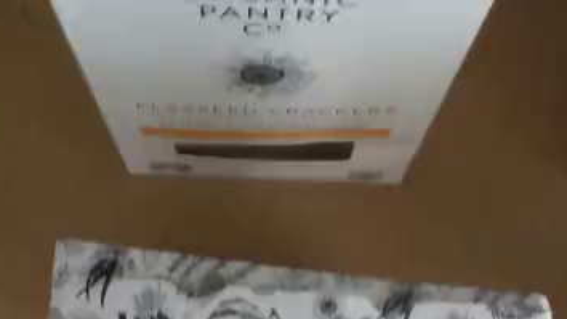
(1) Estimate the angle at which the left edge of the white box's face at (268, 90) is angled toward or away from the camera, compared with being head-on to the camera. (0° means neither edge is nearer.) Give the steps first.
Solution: Normal (right, down, forward): x=-0.01, y=0.95, z=-0.31
Result: away from the camera by 2°
